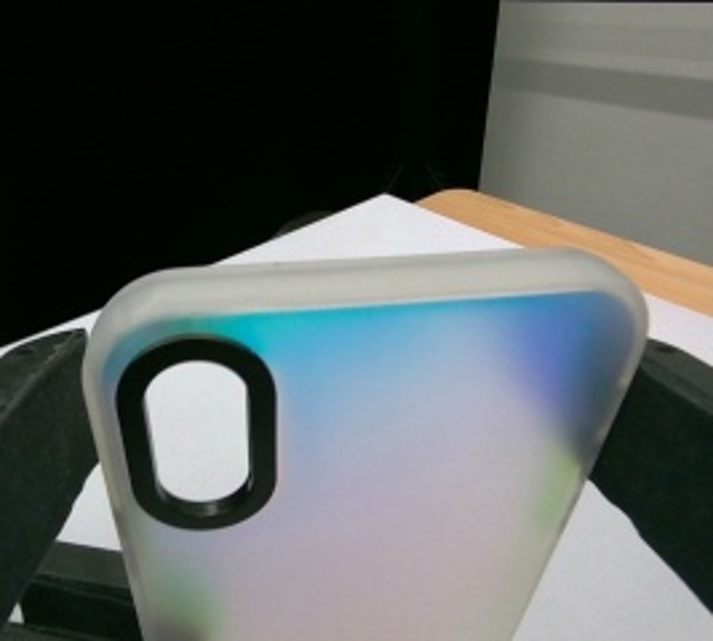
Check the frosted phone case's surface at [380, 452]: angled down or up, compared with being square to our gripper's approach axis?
down

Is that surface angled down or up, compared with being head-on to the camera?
down

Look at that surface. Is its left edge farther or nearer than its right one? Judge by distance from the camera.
nearer

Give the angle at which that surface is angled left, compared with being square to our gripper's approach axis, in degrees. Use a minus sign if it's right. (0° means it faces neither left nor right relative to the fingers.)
-7

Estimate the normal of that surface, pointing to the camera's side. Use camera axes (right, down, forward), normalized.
x=0.23, y=0.47, z=-0.85

